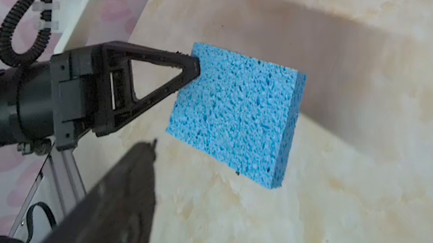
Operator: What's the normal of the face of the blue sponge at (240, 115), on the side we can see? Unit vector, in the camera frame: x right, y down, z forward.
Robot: [-0.69, -0.10, -0.71]
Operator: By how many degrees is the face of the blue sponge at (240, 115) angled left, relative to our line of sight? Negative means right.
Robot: 41
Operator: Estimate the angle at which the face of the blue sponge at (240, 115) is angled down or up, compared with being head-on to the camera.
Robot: up by 7°
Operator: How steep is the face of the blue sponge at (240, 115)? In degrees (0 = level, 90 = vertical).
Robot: 10°
